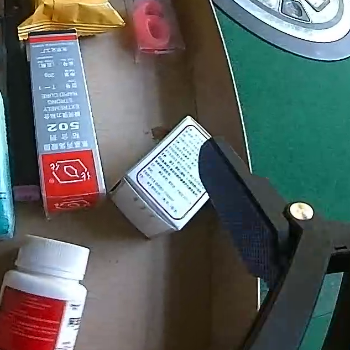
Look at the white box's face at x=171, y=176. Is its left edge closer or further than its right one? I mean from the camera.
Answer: closer
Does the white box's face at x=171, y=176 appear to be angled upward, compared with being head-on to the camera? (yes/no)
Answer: yes
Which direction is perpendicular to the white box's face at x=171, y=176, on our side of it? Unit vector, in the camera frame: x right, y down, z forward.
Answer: (0.38, -0.28, -0.88)
